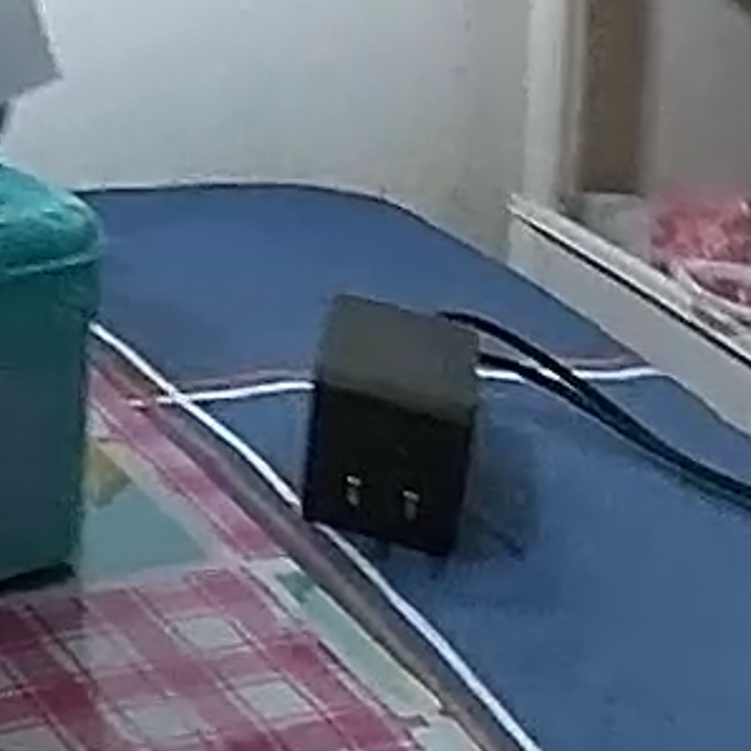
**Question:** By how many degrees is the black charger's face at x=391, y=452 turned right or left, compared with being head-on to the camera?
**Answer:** 4 degrees left.

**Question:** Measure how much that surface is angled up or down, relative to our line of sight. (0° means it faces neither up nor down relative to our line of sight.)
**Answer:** 22 degrees down.

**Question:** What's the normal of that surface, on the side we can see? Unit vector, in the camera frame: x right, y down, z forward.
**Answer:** [-0.06, 0.32, -0.94]

